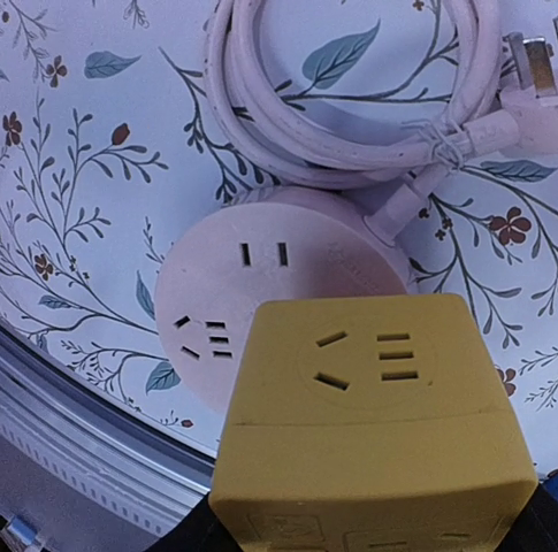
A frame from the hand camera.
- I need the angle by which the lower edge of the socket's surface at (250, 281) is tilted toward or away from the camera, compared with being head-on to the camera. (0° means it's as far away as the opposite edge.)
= away from the camera by 22°
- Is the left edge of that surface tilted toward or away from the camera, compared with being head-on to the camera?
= away from the camera
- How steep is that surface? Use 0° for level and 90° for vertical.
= 3°
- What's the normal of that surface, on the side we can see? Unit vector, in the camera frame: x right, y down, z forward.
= [-0.25, 0.35, -0.90]
